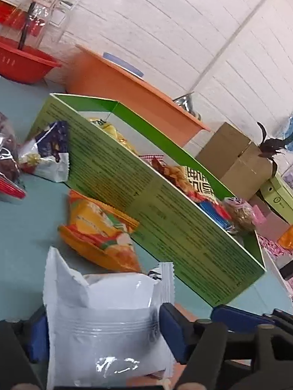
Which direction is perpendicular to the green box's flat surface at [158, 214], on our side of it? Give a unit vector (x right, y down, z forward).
[-0.24, 0.28, -0.93]
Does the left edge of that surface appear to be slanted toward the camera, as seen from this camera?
No.
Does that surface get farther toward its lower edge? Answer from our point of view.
Yes.
